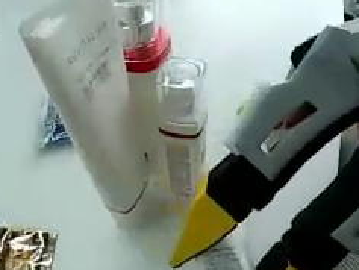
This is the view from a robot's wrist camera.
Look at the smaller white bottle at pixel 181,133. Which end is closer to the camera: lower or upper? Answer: upper
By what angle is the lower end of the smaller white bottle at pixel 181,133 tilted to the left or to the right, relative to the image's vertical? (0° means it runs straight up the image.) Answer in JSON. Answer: {"direction": "right", "degrees": 2}
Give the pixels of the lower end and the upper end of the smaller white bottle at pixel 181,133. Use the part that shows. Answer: 185,208 and 180,58
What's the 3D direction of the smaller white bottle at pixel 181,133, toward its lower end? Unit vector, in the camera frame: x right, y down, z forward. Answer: x=0.04, y=0.73, z=0.69
